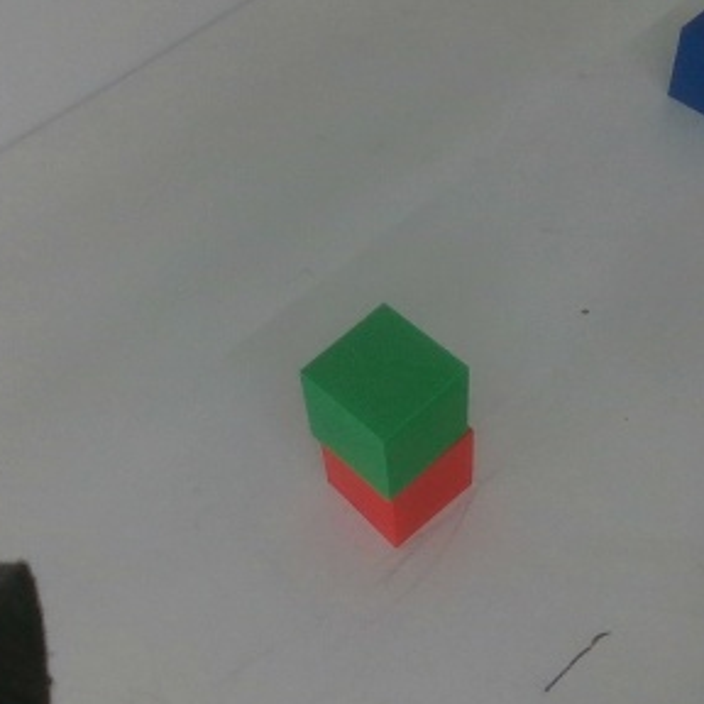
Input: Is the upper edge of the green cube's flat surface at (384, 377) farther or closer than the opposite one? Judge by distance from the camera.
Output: farther
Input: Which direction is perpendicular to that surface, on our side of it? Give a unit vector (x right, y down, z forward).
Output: (-0.06, -0.53, -0.84)
